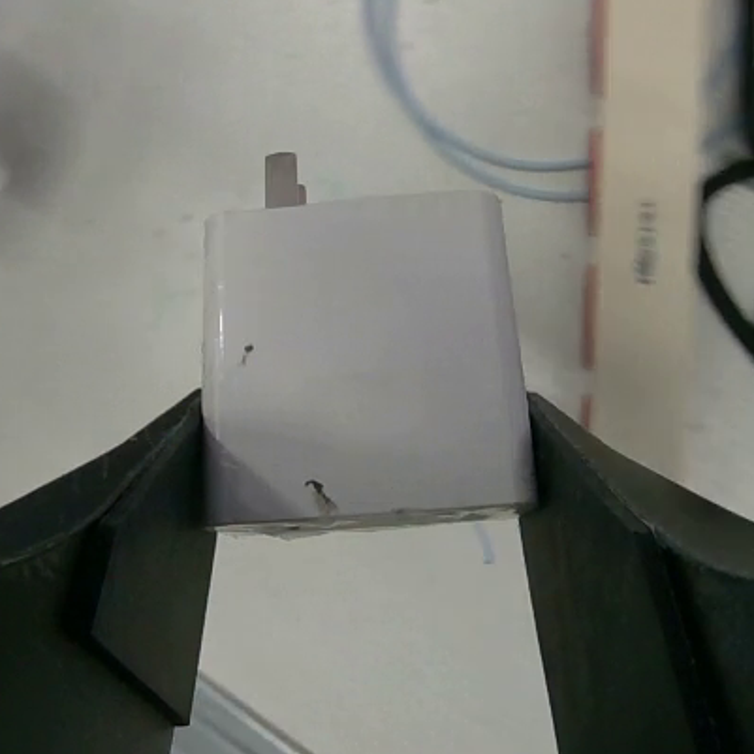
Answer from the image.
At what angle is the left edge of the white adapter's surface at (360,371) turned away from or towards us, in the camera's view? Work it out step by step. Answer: Normal (right, down, forward): [-0.07, -0.19, -0.98]
Result: Away from us by 6 deg
